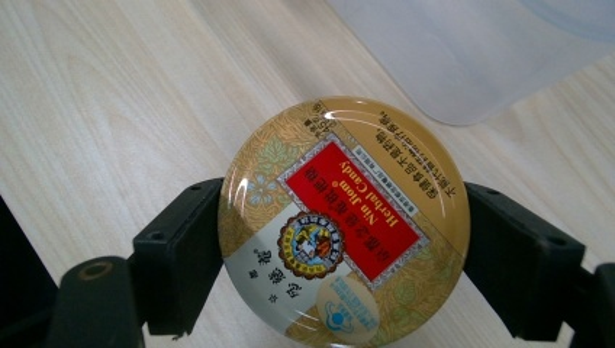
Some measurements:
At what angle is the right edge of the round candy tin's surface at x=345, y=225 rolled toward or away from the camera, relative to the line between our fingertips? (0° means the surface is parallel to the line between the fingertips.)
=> 2° toward
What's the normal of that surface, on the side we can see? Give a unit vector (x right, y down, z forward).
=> [-0.03, -0.04, -1.00]
